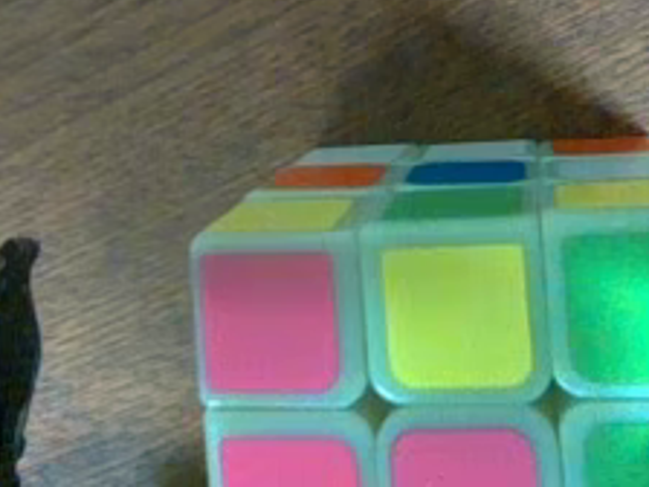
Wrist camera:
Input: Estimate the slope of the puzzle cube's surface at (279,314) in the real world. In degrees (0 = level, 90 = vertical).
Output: 2°.
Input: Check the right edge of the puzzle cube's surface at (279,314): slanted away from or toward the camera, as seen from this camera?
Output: Toward the camera.
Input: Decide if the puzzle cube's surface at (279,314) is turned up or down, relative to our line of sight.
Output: Down.
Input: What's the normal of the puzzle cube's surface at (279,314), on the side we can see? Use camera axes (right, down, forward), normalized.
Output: (-0.24, 0.21, -0.95)
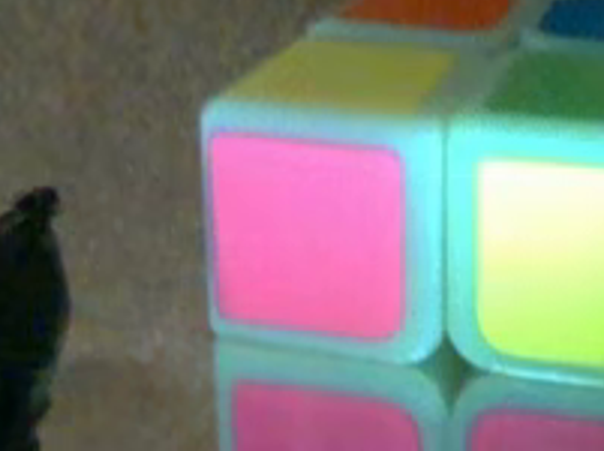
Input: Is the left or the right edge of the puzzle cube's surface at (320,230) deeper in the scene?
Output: The left edge.
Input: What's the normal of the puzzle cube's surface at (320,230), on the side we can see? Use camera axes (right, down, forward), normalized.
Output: (-0.36, 0.42, -0.83)
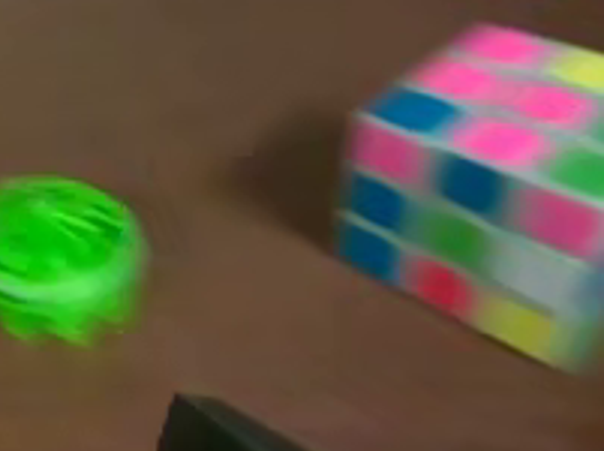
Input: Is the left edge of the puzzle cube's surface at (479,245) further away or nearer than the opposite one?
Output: Further away.
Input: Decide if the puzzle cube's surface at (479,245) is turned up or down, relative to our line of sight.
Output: Down.
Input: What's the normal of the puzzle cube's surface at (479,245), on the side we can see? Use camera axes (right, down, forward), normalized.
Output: (-0.56, 0.52, -0.64)
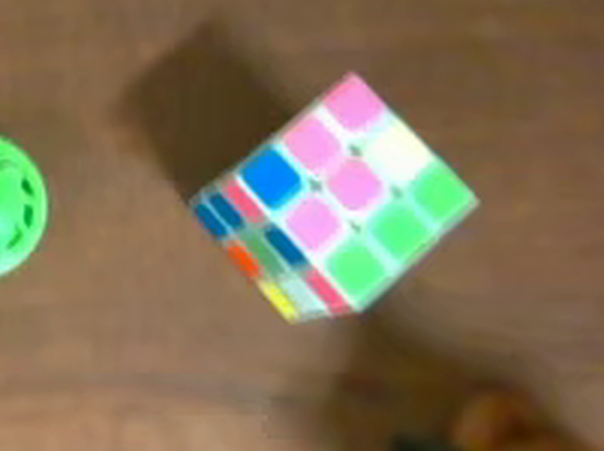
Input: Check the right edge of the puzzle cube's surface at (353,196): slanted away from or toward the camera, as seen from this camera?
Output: Away from the camera.
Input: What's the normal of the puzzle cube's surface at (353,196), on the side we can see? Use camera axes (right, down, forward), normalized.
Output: (0.37, -0.16, -0.92)
